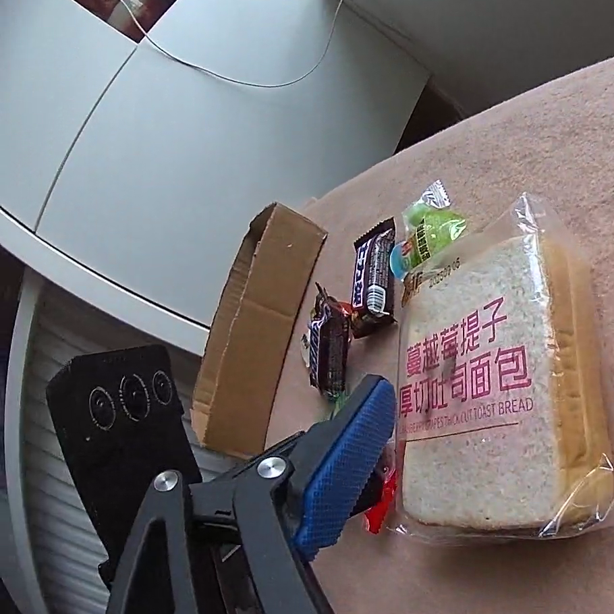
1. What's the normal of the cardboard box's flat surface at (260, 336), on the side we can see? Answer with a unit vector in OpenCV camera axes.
x=0.40, y=0.02, z=-0.92
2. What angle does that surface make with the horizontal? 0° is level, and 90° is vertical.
86 deg
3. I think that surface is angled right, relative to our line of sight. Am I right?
yes
